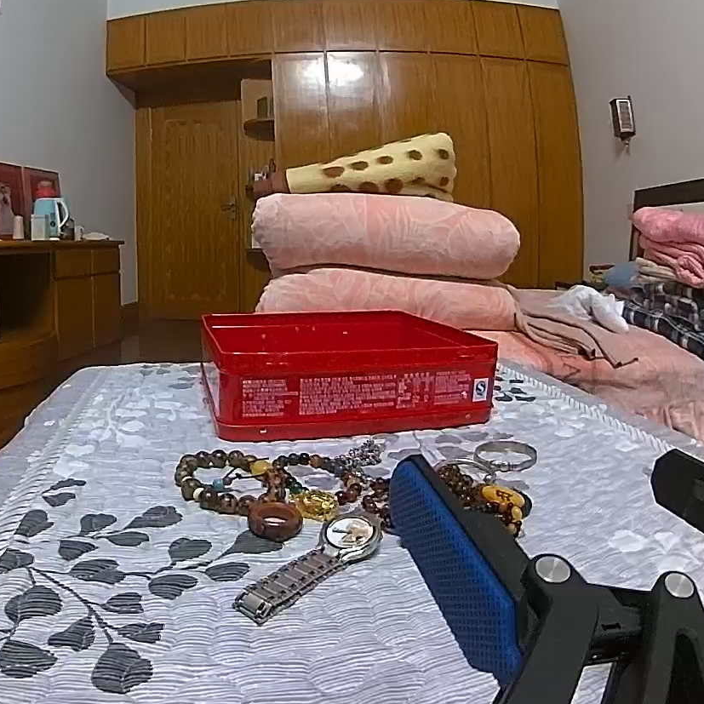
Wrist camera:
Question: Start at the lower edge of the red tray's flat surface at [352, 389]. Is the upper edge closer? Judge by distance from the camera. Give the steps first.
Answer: Normal (right, down, forward): (0.34, 0.19, -0.92)
Result: Yes

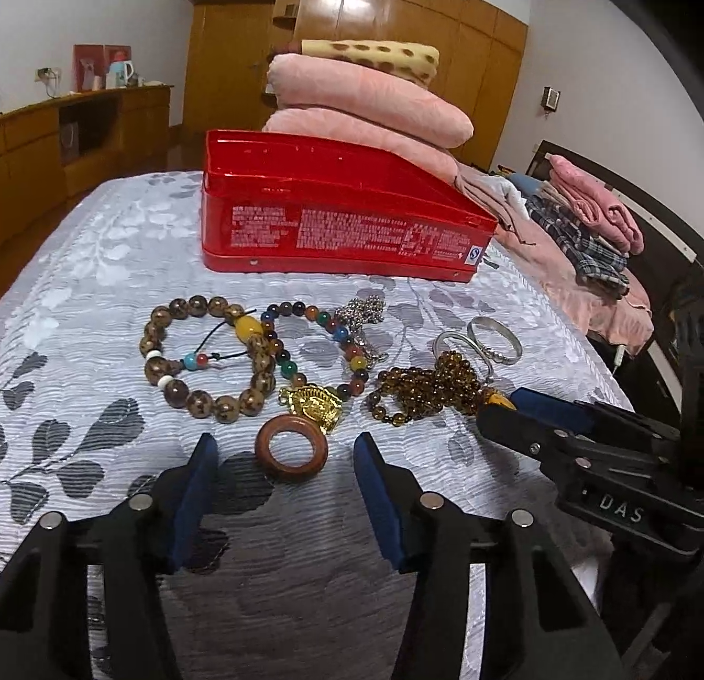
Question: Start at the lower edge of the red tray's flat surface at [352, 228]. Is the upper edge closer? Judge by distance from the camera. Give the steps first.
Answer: Normal (right, down, forward): (0.34, 0.69, -0.63)
Result: Yes

